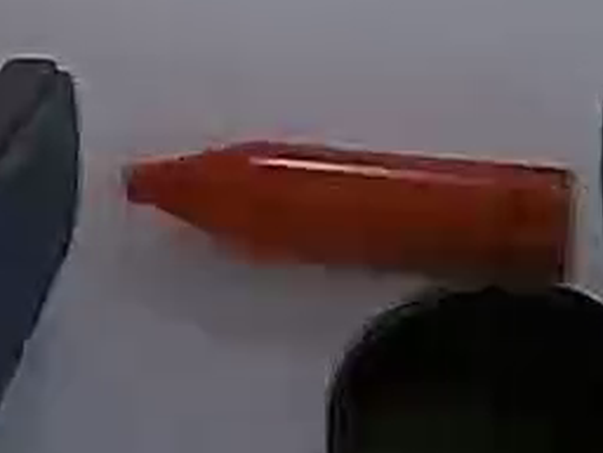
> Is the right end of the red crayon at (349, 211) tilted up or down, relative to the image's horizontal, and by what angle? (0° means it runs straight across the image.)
6 degrees down
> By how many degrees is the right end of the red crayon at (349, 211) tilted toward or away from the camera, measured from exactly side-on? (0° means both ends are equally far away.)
0 degrees
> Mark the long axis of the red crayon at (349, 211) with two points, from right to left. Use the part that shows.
(576, 233) and (123, 182)
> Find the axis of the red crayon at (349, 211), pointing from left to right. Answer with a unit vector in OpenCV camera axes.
(0.99, 0.12, -0.02)
